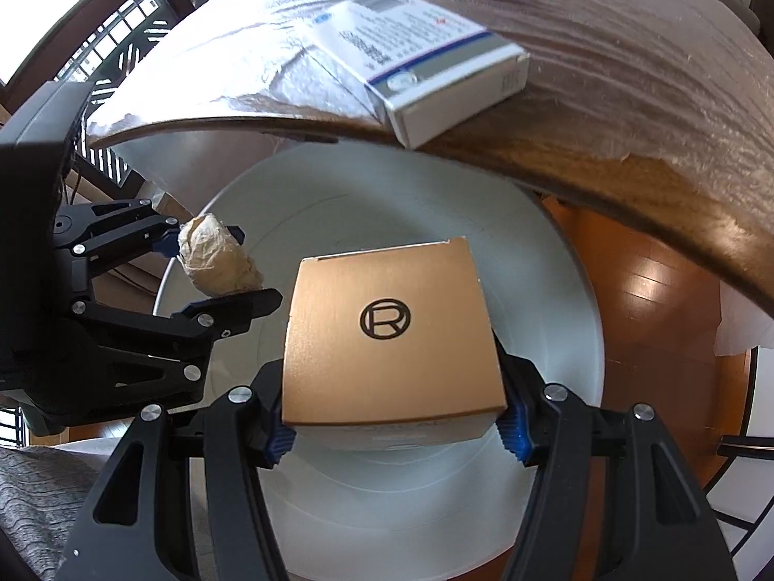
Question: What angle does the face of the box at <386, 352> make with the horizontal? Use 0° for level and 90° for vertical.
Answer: 18 deg

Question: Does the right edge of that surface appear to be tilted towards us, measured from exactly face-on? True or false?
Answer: True

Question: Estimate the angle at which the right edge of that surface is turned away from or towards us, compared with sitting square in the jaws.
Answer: Towards us by 6 deg

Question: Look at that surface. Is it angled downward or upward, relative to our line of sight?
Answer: Upward

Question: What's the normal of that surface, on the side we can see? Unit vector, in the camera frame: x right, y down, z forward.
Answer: x=-0.13, y=-0.53, z=-0.84

